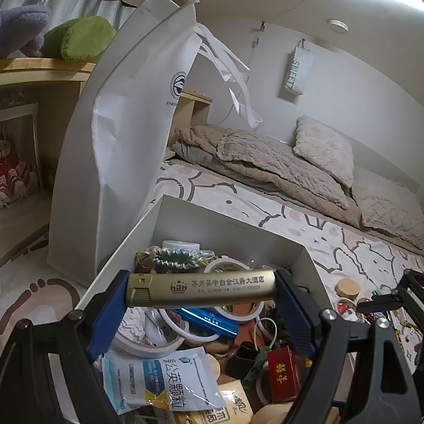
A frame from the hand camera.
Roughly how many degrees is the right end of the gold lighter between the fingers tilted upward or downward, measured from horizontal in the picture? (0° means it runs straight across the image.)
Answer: upward by 2 degrees
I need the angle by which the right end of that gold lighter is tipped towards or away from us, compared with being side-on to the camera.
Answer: away from us by 2 degrees
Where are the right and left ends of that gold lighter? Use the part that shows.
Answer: 275,284 and 126,290
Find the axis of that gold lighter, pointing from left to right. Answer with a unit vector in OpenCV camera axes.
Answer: (1.00, -0.03, 0.09)
